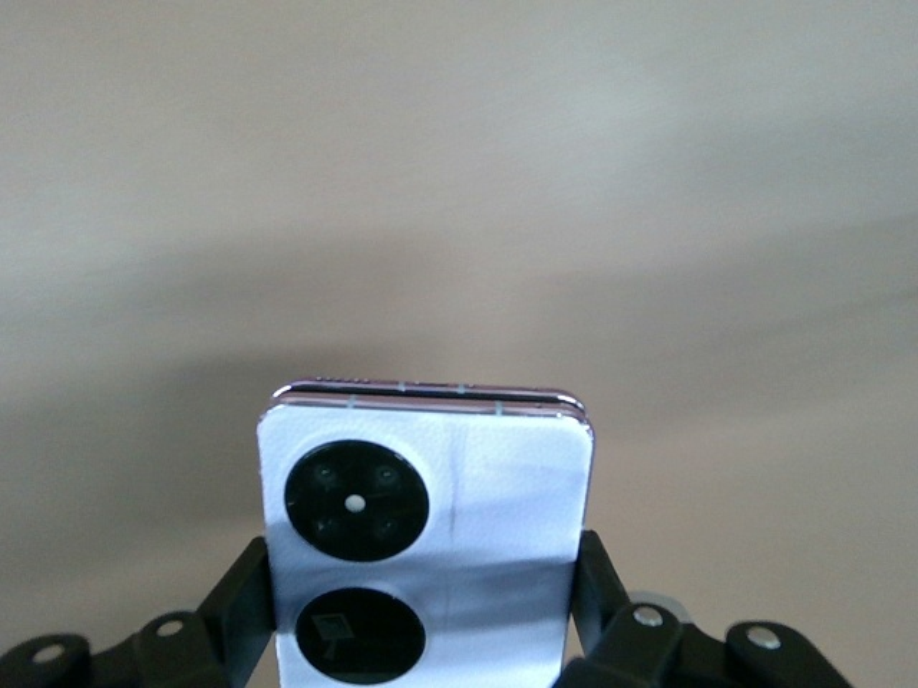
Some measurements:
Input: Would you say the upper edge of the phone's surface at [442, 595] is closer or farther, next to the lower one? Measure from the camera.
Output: closer
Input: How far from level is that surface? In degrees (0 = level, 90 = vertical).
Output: 4°
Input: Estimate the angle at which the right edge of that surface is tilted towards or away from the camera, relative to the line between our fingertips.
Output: 2° away
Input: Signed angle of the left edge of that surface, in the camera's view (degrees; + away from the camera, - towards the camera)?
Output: -1
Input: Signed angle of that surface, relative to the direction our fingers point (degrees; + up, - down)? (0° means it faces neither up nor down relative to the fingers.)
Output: -11
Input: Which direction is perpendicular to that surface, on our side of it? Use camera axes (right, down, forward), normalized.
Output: (0.03, 0.30, -0.95)
